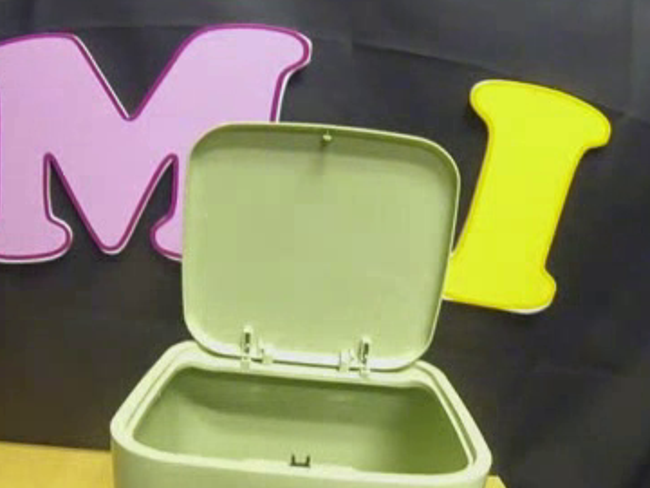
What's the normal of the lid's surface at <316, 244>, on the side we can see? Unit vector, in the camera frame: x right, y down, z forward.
(-0.02, 0.16, -0.99)

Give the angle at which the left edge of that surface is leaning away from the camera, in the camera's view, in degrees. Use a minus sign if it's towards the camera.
2

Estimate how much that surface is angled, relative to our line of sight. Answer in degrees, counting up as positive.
-9

